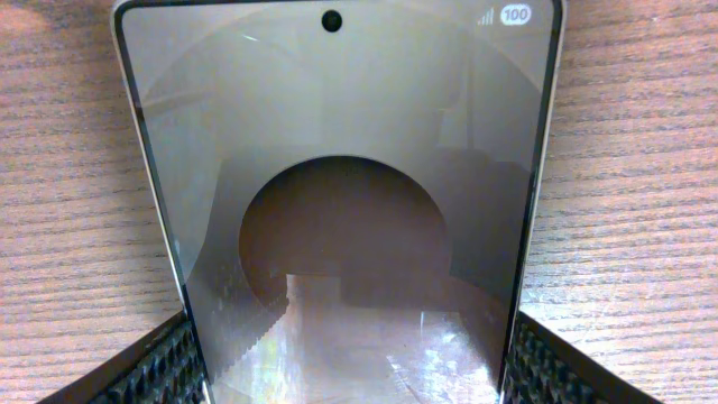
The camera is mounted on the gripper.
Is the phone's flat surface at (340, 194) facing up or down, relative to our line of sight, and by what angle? 21 degrees down
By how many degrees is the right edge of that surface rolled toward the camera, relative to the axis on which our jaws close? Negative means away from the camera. 0
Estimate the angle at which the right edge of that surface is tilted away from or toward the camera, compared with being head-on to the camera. 4 degrees toward
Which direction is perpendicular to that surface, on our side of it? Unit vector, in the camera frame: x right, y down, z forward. [-0.01, 0.37, -0.93]
